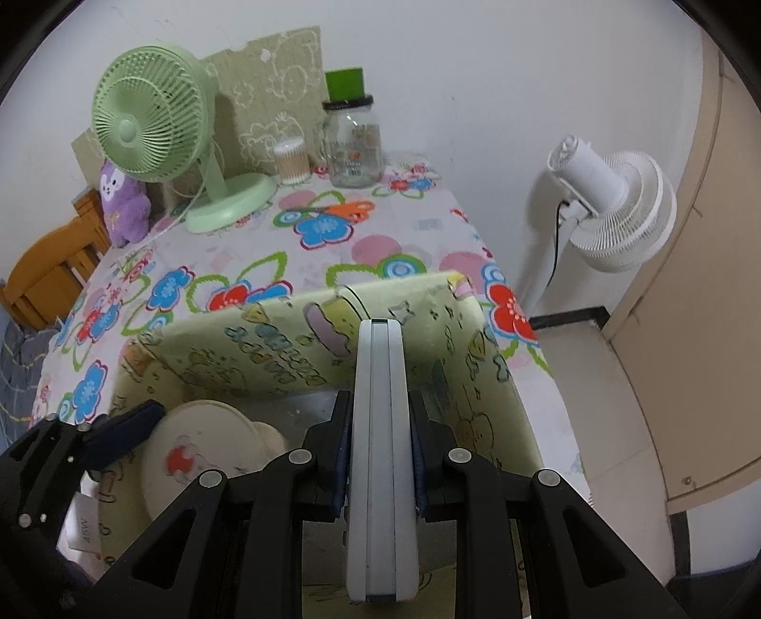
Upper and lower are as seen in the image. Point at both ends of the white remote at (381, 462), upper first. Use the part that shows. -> (377, 319) and (386, 602)
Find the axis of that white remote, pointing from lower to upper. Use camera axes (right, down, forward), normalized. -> (-0.03, -0.56, 0.83)
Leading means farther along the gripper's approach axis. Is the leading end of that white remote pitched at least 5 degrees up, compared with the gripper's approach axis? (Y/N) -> Y
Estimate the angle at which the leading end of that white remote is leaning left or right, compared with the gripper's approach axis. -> Left by 1 degree
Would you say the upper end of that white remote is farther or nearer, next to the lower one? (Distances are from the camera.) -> Farther
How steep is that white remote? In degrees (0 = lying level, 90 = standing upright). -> 16 degrees
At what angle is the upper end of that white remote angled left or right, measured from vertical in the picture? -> Left by 2 degrees
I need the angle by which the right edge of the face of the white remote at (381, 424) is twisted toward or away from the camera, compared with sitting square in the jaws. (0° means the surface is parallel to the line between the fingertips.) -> 0 degrees
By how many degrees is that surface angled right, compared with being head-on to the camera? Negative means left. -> 1
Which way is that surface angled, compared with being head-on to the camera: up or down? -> Up
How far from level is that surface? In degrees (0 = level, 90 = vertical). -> 15 degrees
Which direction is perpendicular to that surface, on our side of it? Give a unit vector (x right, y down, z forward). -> (0.01, -0.82, -0.57)
